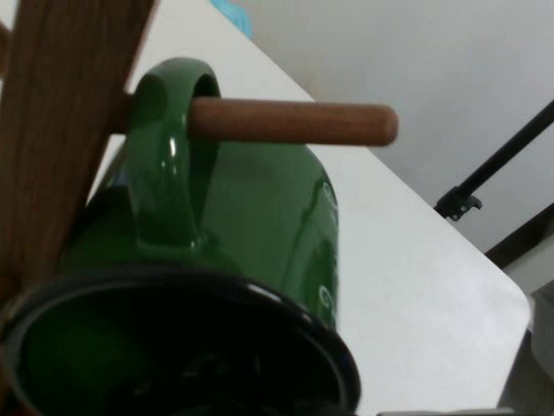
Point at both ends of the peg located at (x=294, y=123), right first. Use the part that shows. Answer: (x=398, y=127) and (x=189, y=119)
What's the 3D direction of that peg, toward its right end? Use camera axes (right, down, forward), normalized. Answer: (1.00, 0.05, -0.09)
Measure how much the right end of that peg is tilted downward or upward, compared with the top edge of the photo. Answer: 2 degrees down.
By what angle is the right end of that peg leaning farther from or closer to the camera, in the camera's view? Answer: 4 degrees closer.
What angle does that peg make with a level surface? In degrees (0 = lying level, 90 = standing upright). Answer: 28 degrees.
